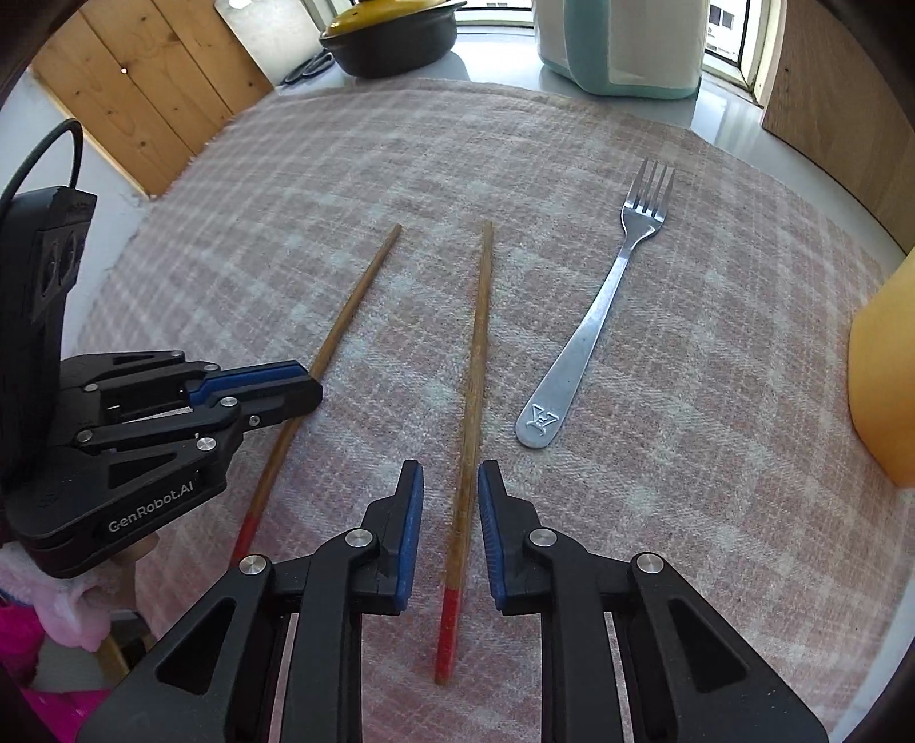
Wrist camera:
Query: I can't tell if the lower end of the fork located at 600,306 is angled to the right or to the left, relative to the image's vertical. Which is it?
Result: Left
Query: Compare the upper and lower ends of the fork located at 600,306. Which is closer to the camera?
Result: Lower
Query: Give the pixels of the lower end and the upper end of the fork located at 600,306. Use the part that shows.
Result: 525,446 and 661,162
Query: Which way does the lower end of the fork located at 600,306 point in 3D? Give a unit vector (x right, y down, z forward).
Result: (-0.53, 0.82, -0.19)
